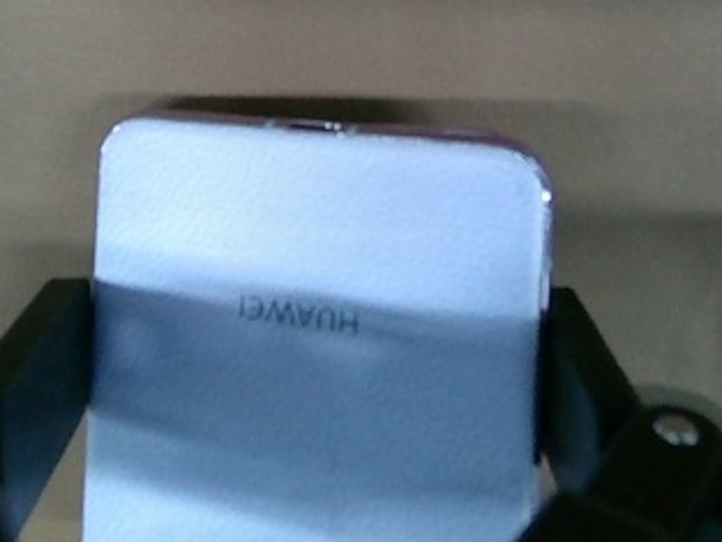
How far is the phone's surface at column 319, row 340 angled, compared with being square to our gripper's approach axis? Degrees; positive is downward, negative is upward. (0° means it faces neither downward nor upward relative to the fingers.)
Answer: -10
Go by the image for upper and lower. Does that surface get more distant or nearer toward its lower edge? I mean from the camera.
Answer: More distant
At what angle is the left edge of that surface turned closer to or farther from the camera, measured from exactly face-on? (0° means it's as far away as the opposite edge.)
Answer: Farther by 14°
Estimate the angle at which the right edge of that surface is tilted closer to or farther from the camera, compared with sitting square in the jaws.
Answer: Closer by 10°
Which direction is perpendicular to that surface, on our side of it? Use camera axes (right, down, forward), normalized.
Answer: [-0.19, 0.24, -0.95]
